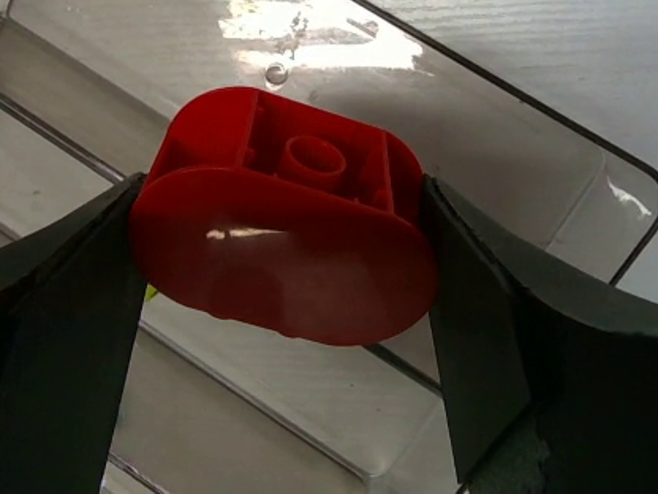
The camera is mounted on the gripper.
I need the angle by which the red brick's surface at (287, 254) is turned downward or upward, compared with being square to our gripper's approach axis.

Up by 21 deg.

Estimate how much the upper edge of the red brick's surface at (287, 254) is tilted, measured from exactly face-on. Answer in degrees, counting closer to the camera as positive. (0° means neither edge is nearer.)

42

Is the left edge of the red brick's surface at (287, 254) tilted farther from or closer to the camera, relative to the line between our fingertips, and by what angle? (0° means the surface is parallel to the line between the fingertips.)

Farther by 3 deg.

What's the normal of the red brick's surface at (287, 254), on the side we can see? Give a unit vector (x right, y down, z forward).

x=-0.04, y=0.66, z=-0.75

